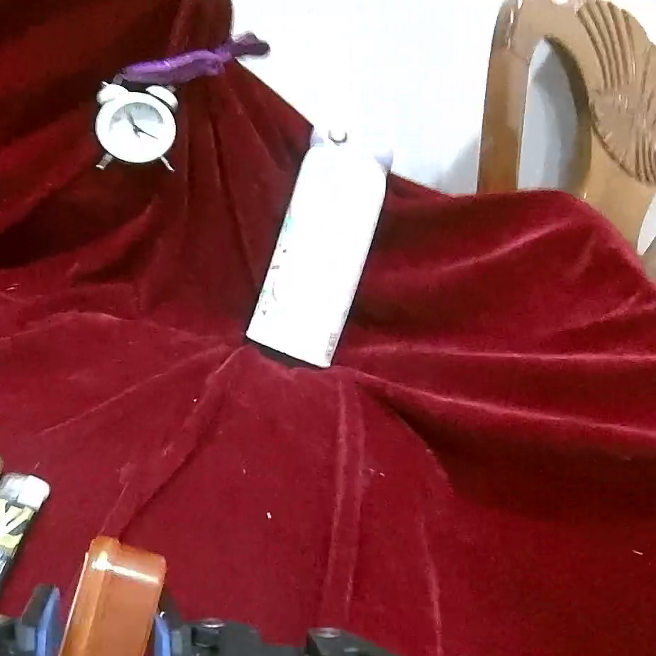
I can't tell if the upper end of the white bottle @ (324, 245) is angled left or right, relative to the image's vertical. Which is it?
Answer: Right.
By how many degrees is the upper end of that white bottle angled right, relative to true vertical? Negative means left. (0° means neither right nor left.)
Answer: -4
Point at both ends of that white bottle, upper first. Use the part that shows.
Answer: (352, 134) and (290, 356)
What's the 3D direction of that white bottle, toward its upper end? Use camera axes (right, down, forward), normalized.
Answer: x=0.33, y=-0.94, z=0.06
